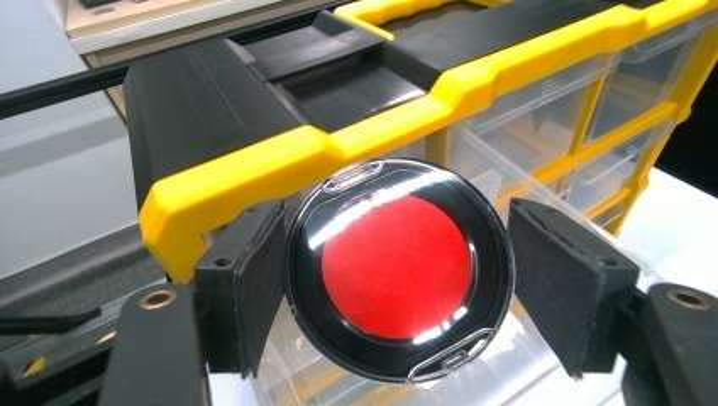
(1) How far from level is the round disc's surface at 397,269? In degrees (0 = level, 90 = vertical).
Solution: 29°
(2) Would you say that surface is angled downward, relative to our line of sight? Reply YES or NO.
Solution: NO
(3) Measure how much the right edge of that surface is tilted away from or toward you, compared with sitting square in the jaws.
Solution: 3° away
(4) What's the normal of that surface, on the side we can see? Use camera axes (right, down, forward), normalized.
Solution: [0.04, -0.33, -0.94]
